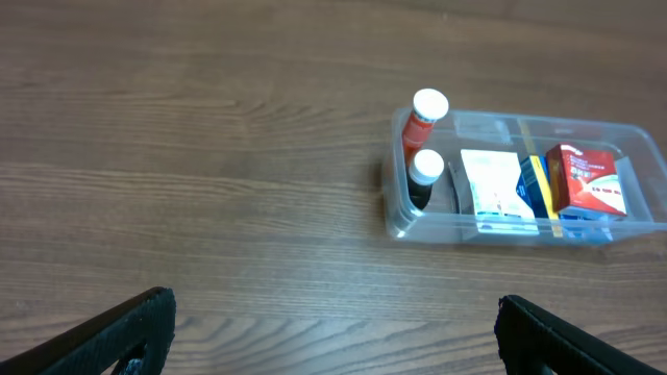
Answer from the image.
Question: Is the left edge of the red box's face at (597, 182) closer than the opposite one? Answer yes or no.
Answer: Yes

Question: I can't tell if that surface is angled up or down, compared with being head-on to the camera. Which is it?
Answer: Up

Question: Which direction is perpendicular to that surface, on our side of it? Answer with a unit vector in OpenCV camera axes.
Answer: x=0.15, y=-0.45, z=-0.88

